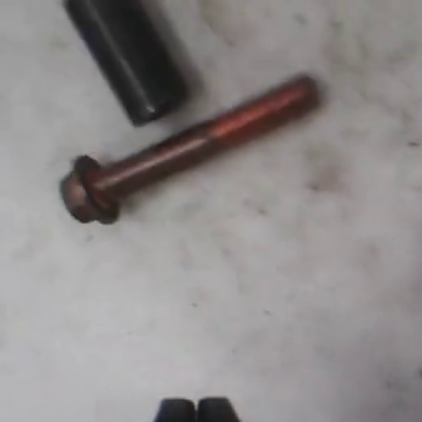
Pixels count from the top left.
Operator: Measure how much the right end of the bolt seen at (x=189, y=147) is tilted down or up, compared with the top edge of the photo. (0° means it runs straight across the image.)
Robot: 25 degrees up
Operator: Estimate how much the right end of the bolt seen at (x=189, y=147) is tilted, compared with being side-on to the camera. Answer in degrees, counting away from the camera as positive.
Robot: -17
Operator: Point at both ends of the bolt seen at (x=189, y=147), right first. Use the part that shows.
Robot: (x=318, y=88) and (x=65, y=204)
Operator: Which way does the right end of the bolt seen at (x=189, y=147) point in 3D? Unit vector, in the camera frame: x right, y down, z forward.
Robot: (0.89, -0.36, -0.29)
